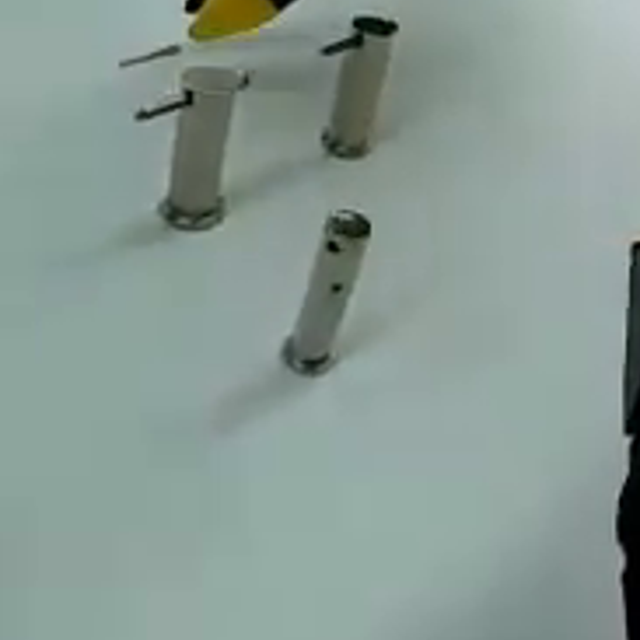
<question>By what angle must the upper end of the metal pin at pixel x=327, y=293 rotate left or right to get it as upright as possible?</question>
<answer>0°.</answer>
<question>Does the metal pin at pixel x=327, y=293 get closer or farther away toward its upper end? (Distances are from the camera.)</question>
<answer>Closer.</answer>
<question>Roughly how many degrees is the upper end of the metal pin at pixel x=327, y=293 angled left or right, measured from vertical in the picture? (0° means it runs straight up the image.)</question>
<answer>Right by 18°.</answer>
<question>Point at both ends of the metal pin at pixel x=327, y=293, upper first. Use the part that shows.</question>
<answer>x=353, y=212 and x=300, y=372</answer>
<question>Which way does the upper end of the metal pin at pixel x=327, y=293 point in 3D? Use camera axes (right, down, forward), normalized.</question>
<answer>(0.20, -0.65, -0.73)</answer>
